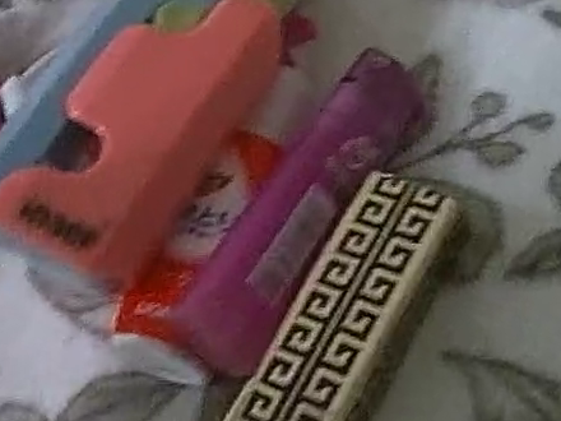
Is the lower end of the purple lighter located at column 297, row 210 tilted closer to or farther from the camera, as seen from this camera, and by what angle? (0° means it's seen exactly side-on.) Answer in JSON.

{"direction": "closer", "degrees": 33}

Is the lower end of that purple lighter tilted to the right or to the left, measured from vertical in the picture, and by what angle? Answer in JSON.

{"direction": "left", "degrees": 35}

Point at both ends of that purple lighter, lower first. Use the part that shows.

column 196, row 359 and column 403, row 65

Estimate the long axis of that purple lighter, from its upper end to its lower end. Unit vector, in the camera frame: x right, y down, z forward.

[-0.50, 0.71, -0.50]

